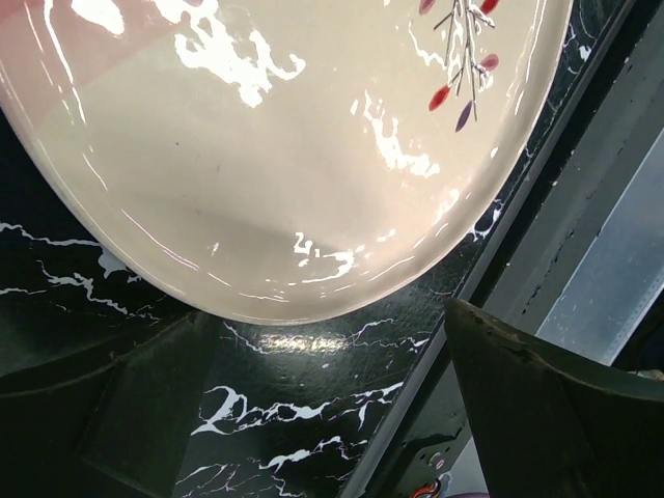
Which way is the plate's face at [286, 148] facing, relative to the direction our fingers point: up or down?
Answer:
up
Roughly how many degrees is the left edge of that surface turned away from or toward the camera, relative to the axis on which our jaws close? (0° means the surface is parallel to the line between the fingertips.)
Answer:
35° toward
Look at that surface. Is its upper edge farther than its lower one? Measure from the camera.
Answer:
no
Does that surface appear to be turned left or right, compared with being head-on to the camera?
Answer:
right
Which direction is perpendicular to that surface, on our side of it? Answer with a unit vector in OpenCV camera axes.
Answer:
(0.57, 0.40, -0.72)
